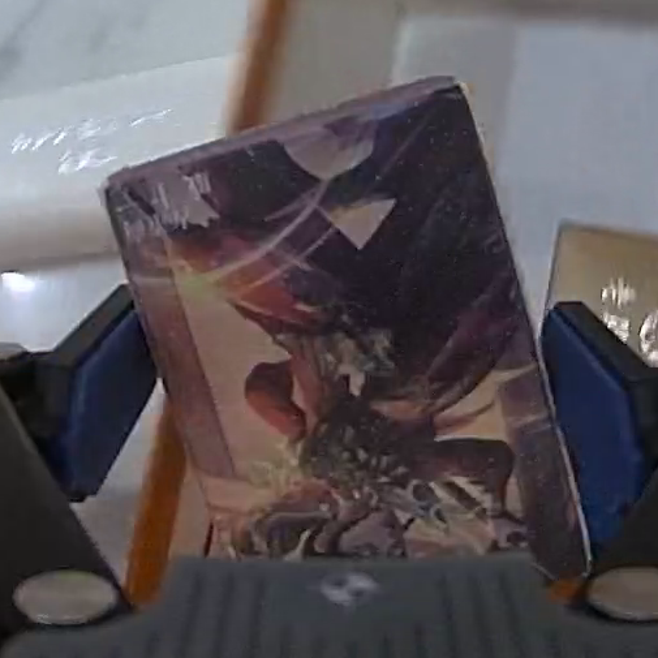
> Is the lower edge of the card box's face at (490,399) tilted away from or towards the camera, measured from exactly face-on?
Away.
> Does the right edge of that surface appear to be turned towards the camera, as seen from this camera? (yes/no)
No.
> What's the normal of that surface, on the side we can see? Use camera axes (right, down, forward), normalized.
(0.14, 0.16, -0.98)
